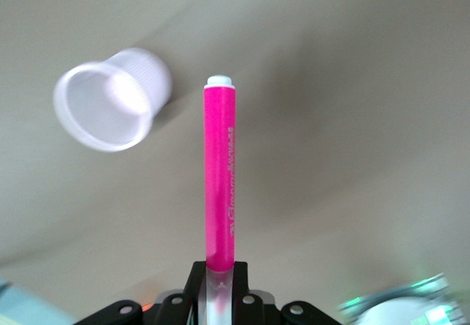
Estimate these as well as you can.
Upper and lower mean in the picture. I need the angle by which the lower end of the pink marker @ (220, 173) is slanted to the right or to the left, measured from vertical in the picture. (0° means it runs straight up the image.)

0°

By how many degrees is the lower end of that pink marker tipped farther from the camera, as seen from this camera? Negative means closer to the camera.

15

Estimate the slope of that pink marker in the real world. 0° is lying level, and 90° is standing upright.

21°

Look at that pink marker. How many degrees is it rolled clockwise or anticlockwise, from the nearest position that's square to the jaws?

2° clockwise

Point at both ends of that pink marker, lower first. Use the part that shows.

(219, 271) and (220, 75)

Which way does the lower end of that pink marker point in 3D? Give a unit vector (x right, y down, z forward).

(-0.02, 0.98, 0.19)

